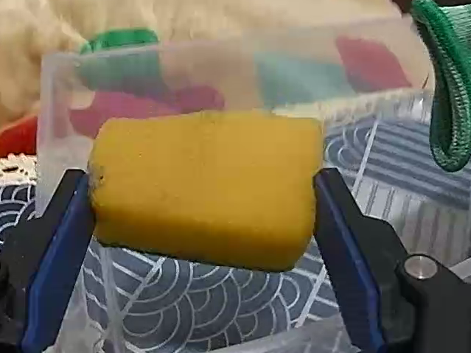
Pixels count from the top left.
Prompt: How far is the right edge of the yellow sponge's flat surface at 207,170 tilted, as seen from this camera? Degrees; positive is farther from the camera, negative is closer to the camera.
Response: 2

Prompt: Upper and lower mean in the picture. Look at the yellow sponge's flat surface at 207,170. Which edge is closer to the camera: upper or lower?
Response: The lower edge.

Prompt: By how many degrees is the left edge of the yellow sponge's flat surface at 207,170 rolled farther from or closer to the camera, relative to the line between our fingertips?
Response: Closer to the camera by 1°.

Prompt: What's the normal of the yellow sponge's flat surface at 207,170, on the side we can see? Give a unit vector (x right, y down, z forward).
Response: [0.09, -0.46, -0.88]

